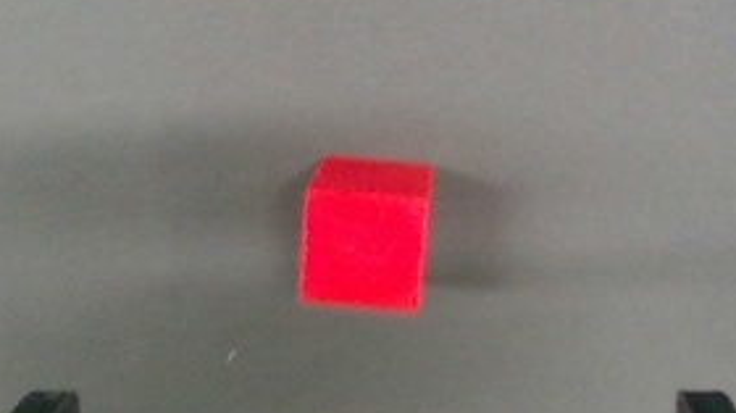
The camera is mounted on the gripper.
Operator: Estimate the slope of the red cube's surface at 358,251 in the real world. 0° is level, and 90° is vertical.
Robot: 3°
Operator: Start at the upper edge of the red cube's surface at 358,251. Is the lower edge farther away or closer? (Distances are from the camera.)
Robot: farther away
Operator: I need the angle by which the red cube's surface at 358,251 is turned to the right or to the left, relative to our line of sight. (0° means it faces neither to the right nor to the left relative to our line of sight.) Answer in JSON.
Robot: {"direction": "left", "degrees": 5}
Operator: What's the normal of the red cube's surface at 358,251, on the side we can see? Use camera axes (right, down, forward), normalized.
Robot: [-0.08, 0.23, -0.97]
